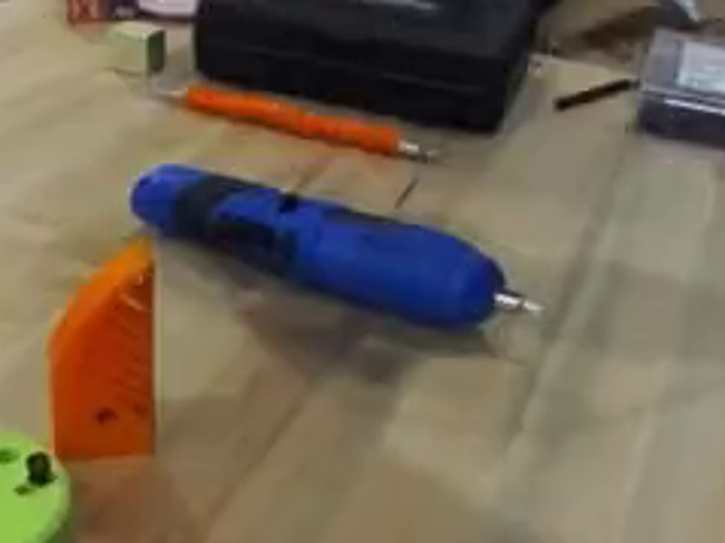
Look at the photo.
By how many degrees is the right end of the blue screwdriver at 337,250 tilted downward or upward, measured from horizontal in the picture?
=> 16 deg downward
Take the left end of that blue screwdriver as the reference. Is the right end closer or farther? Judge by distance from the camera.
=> closer
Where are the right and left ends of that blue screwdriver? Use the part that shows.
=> 538,309 and 132,190
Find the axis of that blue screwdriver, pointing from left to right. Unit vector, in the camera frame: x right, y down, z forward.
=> [0.89, 0.26, -0.38]
